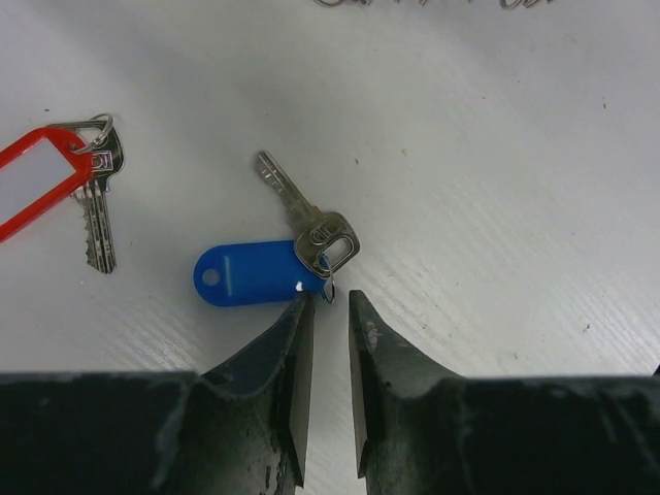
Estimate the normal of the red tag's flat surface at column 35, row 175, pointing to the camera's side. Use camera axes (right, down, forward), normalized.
[0.20, 0.02, -0.98]
